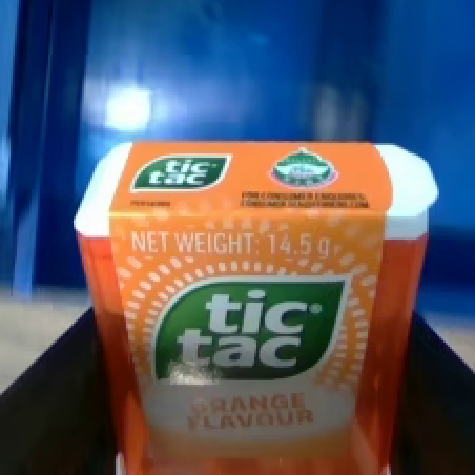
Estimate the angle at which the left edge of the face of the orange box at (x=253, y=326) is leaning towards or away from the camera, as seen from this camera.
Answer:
1 deg away
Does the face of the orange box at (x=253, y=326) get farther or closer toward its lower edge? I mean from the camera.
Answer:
farther
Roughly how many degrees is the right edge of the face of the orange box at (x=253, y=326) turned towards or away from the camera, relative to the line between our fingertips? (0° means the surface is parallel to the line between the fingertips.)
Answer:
2 deg away
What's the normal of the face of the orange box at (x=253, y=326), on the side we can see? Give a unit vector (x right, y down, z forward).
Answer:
x=-0.03, y=0.58, z=-0.81
